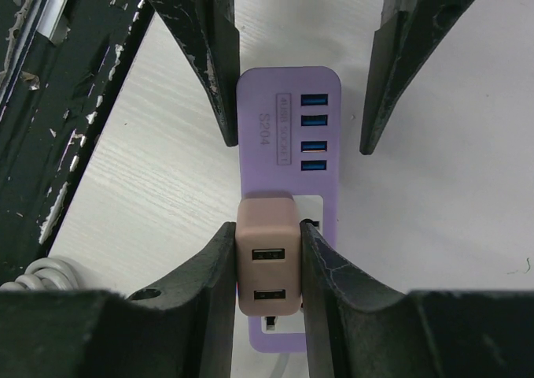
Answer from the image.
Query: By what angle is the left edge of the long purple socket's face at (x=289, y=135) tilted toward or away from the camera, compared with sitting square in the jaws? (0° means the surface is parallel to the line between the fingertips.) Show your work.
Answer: Normal (right, down, forward): x=0.00, y=0.26, z=-0.96
Line between the fingertips: x=1.00, y=0.00, z=-0.02
Result: 1° toward the camera.
